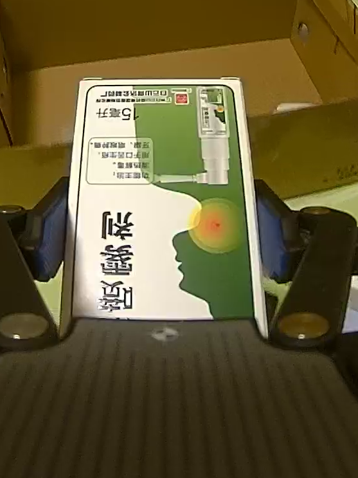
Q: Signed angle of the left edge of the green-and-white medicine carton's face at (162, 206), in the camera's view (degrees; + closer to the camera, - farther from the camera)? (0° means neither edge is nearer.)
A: 1
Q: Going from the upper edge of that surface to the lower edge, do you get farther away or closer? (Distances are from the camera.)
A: closer
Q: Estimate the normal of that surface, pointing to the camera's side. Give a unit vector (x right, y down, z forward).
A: [0.04, -0.31, -0.95]
